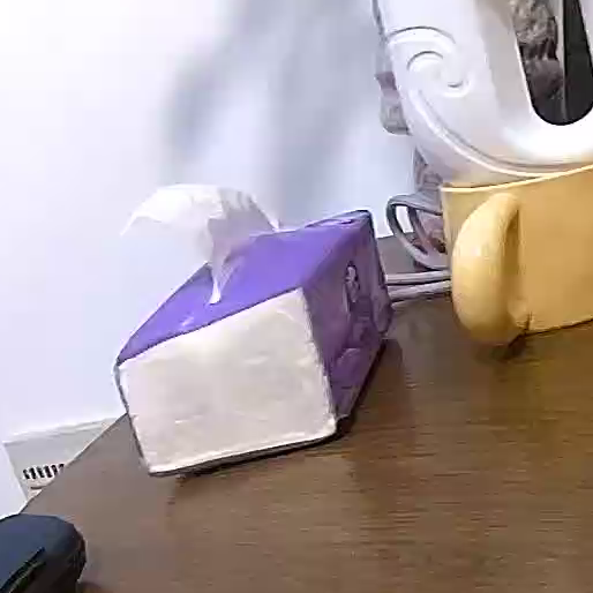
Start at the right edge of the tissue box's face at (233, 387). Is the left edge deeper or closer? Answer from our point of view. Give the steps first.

Normal (right, down, forward): (-0.28, 0.32, -0.91)
Result: Deeper

